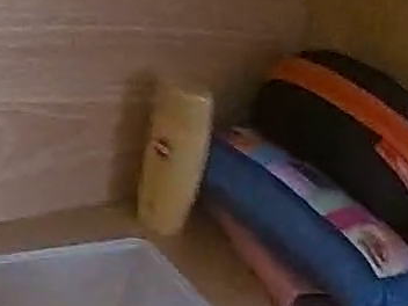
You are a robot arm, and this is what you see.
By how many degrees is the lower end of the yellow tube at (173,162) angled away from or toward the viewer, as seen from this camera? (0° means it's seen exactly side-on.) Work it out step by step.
Ends: lower (158,241); upper (187,84)
Axis, upper to lower (right, down, forward): (-0.20, 0.91, 0.36)
Result: 23° away.

